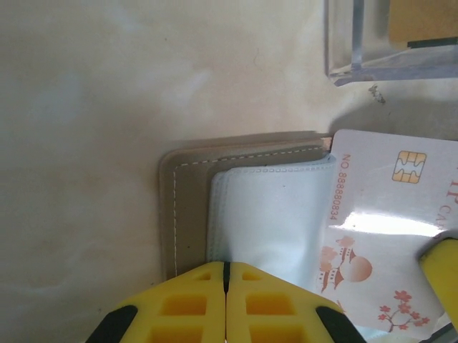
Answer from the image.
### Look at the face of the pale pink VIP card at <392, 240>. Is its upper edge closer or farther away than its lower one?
Closer

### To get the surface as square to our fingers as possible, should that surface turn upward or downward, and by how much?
Turn it 8 degrees downward

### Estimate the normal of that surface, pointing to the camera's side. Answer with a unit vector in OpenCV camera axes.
x=-0.14, y=0.30, z=-0.94

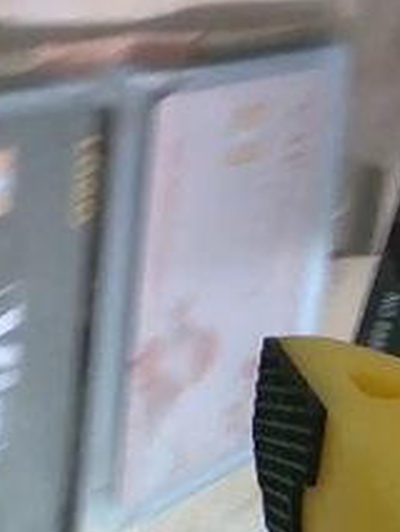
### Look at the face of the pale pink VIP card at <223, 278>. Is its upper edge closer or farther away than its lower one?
Closer

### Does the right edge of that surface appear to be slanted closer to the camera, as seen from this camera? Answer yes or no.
No

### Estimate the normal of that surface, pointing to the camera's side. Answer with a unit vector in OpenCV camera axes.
x=0.76, y=0.34, z=-0.56

